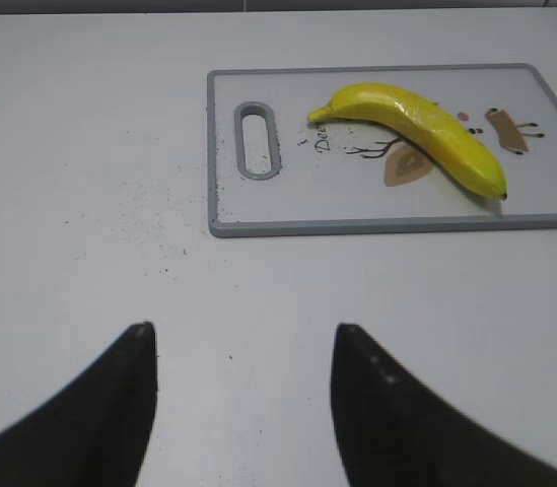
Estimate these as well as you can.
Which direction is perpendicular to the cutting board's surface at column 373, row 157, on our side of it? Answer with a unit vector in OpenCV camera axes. (0.04, -0.60, -0.80)
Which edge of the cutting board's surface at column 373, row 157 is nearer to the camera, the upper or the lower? lower
